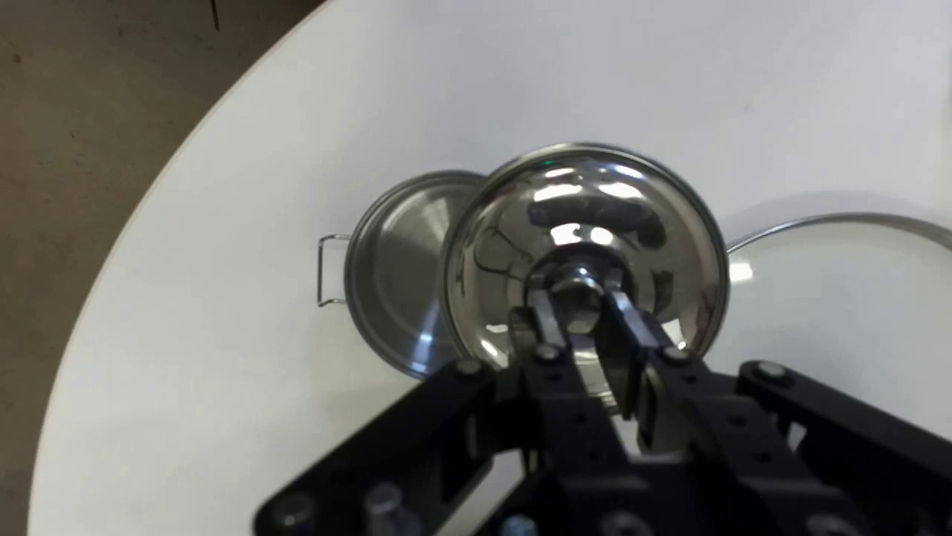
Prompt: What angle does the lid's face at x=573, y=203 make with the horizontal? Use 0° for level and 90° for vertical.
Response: 3°

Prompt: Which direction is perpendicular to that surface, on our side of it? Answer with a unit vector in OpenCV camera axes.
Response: [-0.06, 0.22, -0.97]

